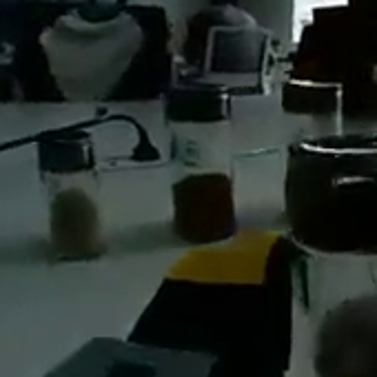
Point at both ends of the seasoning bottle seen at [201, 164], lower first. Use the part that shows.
[206, 242] and [199, 85]
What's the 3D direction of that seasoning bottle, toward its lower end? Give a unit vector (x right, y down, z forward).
x=0.04, y=0.95, z=0.32
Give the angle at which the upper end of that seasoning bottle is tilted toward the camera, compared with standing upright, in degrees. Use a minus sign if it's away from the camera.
0
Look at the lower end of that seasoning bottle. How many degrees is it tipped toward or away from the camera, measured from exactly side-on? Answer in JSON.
{"direction": "away", "degrees": 16}
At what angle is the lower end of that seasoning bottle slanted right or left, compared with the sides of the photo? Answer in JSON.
{"direction": "right", "degrees": 3}
